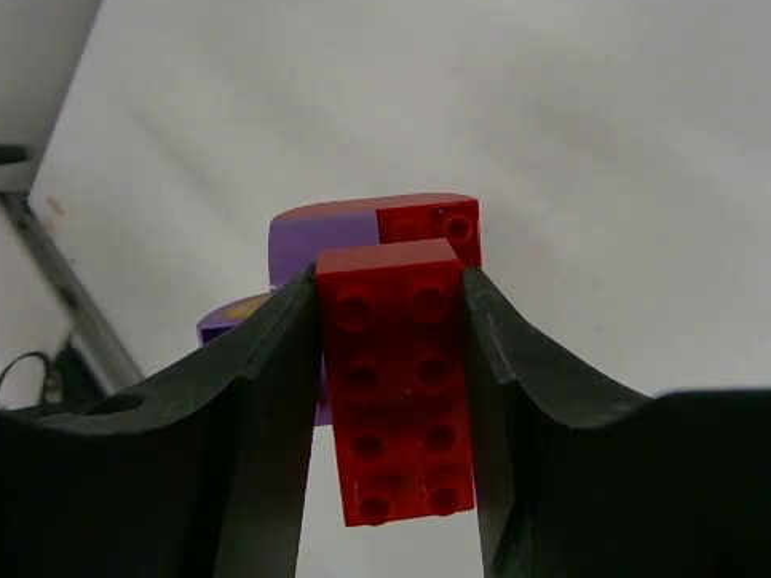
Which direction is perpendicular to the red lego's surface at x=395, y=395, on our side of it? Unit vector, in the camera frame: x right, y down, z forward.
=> (0.02, 0.36, -0.93)
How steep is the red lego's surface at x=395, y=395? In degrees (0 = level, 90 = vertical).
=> 39°
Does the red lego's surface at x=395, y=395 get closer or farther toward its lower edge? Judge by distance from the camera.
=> farther
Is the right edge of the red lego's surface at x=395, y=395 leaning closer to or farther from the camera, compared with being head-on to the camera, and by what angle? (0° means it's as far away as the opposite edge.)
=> 2° farther
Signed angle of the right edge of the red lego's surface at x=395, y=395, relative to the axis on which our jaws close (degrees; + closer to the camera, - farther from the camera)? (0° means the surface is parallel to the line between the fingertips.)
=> -4
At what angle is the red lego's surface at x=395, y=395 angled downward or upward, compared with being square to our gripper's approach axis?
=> 37° up
